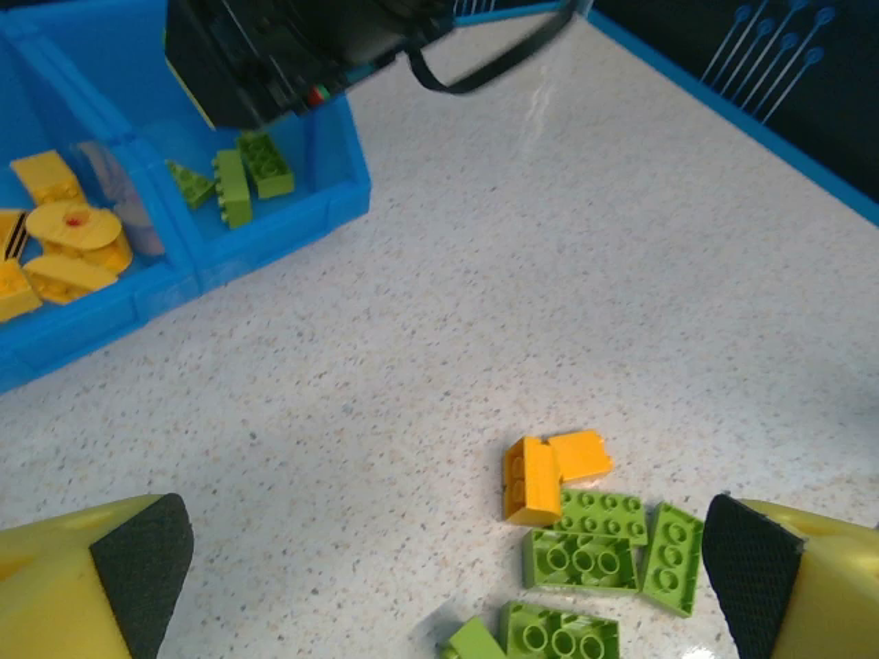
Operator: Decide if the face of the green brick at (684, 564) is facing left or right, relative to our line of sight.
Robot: right
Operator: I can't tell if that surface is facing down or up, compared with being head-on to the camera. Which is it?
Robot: up
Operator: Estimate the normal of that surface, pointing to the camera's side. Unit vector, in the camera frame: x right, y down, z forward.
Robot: x=0.13, y=-0.62, z=-0.77
